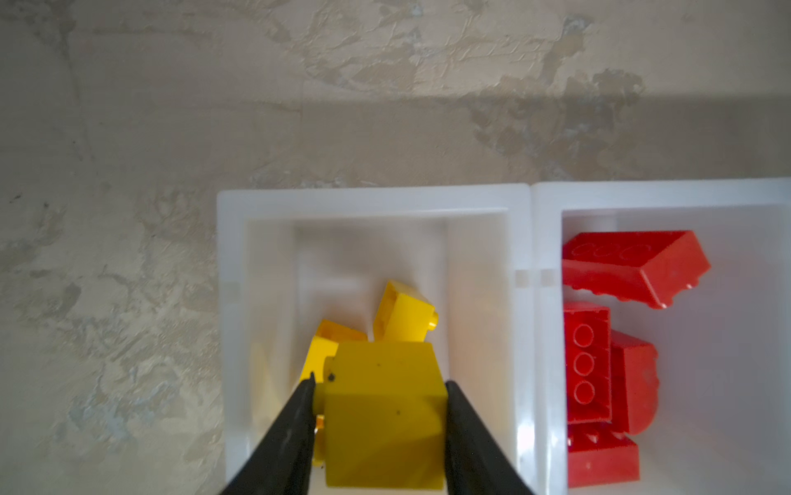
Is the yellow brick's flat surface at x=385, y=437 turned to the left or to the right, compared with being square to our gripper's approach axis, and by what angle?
To the right by 2°.

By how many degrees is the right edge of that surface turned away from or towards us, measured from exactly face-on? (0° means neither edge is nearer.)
Away from us by 2°.

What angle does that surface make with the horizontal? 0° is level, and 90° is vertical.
2°.

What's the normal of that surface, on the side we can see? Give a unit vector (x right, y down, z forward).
(0.07, 0.03, -1.00)

